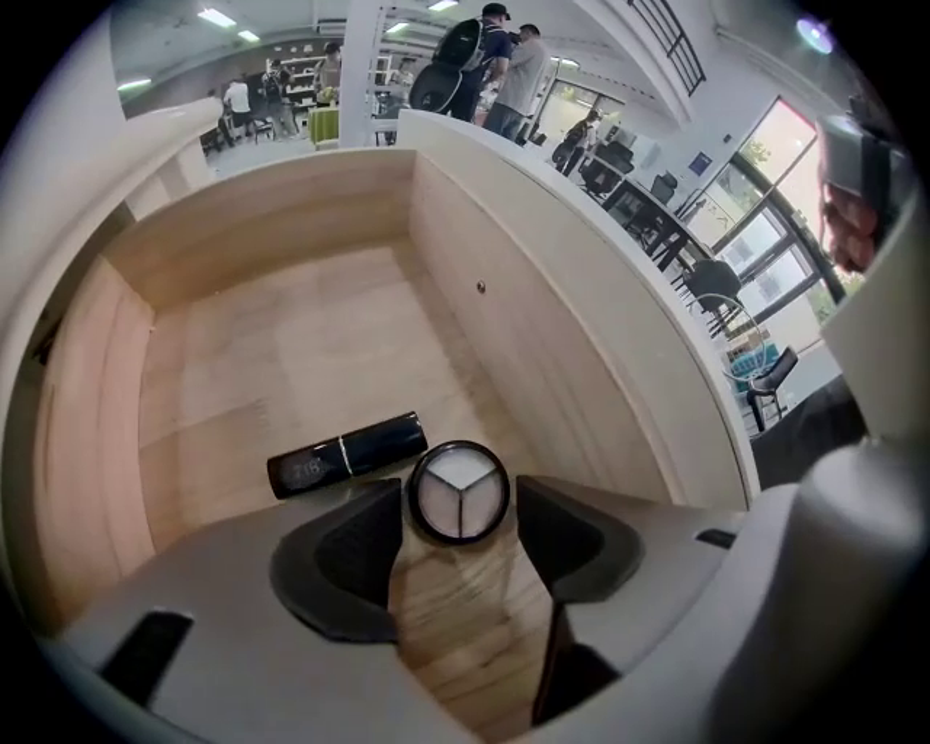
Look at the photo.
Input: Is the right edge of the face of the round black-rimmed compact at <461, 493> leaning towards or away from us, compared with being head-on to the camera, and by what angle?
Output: 6 degrees away
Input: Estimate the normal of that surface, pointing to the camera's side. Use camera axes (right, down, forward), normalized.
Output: (0.13, -0.48, -0.87)
